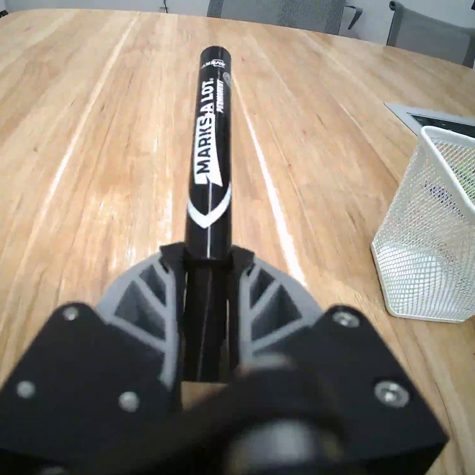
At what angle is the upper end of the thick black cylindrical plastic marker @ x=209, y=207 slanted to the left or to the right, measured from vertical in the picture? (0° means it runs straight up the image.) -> To the right by 2°
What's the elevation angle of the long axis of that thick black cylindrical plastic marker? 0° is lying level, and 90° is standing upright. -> 19°
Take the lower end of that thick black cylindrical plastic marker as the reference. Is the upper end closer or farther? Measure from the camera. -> Farther
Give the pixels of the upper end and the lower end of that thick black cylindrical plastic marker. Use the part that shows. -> x=215, y=46 and x=203, y=381
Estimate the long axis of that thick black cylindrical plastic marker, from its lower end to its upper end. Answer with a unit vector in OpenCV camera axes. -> x=-0.01, y=-0.94, z=0.35
